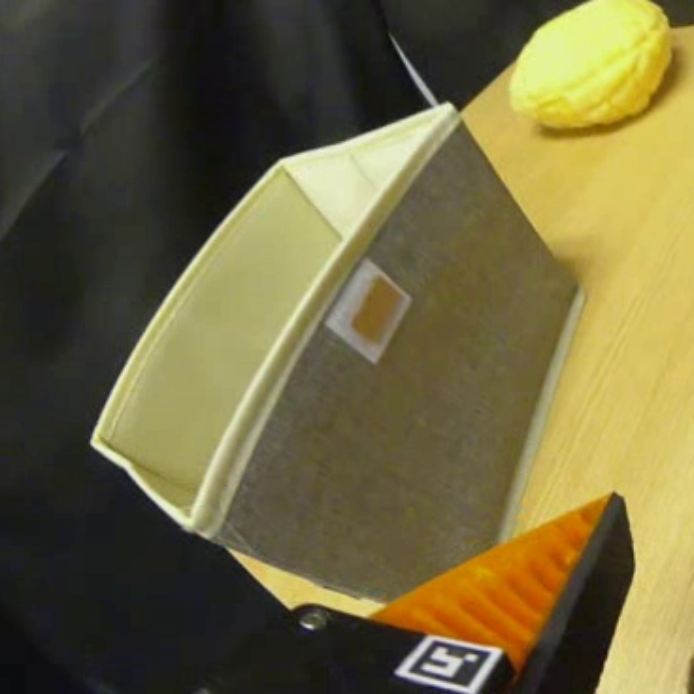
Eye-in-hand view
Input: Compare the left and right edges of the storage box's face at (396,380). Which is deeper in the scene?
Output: Right.
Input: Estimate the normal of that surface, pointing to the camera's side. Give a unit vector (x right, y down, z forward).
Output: (0.61, 0.02, -0.79)
